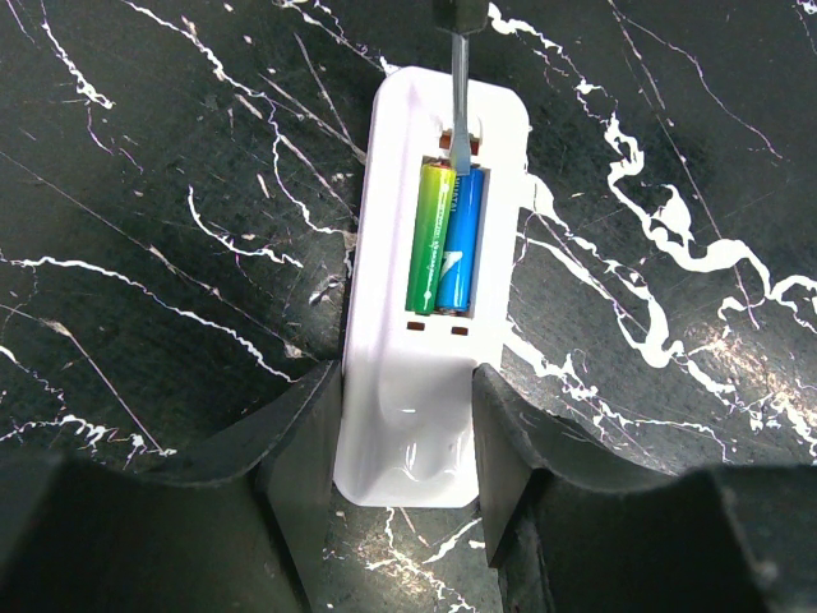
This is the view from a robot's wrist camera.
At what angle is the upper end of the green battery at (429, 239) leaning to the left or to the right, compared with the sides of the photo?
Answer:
8° to the right.
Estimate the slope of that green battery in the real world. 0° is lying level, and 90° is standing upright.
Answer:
6°.
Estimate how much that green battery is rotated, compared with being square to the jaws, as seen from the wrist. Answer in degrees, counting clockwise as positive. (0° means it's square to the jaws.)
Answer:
9
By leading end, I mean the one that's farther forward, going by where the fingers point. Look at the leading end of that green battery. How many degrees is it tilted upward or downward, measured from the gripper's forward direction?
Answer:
46° upward.
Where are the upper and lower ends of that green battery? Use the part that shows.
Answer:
(439, 163) and (419, 313)
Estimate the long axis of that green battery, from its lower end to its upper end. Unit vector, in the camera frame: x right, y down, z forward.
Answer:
[0.13, -0.99, -0.08]
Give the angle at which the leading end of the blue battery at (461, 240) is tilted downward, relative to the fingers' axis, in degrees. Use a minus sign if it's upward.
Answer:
-43
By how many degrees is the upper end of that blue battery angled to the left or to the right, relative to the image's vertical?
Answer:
8° to the right.
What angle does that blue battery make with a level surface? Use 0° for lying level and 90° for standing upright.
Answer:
4°.
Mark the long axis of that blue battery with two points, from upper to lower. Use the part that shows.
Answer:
(471, 167) and (451, 310)
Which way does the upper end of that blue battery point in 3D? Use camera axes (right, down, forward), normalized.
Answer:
[0.13, -0.99, -0.04]
